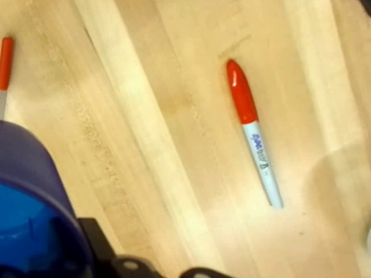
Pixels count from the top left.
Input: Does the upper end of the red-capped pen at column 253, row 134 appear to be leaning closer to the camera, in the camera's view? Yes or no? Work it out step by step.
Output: Ends: upper column 231, row 59; lower column 276, row 209
Axis, lower to upper (right, down, forward): [-0.32, -0.88, -0.36]
Result: yes
